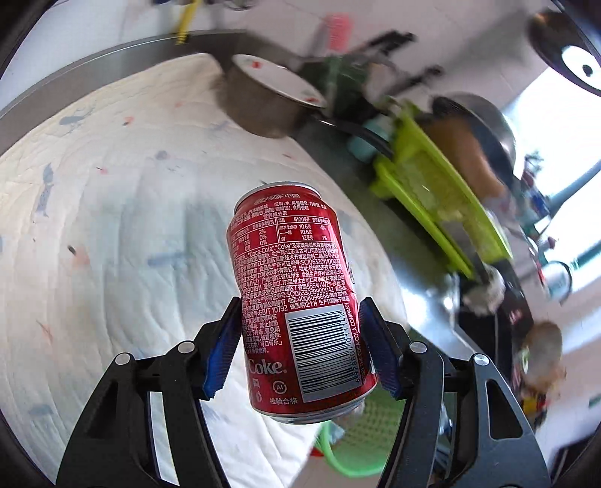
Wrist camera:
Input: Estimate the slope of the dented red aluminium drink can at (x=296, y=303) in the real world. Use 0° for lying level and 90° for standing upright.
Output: 0 degrees
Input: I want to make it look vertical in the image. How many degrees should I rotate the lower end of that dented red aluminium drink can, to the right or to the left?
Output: turn it to the left by 9 degrees
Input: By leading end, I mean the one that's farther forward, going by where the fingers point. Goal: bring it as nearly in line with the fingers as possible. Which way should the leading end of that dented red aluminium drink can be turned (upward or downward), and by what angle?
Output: turn it downward by 49 degrees
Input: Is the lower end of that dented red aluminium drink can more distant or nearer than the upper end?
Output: nearer
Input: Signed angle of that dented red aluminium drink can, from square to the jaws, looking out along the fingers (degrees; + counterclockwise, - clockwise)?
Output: 12
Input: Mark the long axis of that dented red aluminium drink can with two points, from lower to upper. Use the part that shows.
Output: (x=317, y=421) and (x=278, y=182)
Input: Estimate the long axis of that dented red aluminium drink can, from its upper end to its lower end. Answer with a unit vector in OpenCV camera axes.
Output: x=0.16, y=0.90, z=-0.42
